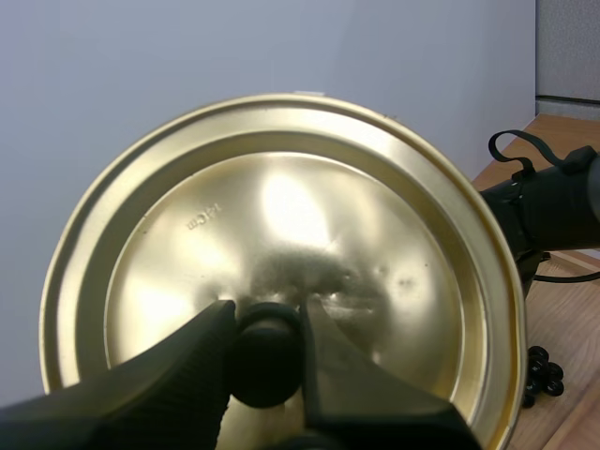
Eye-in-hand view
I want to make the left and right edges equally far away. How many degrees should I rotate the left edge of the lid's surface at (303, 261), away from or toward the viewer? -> turn it toward the viewer by 5 deg
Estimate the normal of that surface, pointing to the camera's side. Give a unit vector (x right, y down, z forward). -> x=-0.09, y=0.02, z=-1.00
